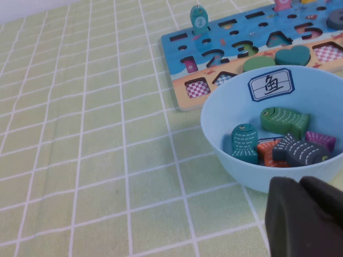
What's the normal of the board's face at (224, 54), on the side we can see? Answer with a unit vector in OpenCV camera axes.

(-0.18, -0.73, -0.65)

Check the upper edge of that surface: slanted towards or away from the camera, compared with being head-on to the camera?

away

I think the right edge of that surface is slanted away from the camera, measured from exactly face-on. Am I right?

no

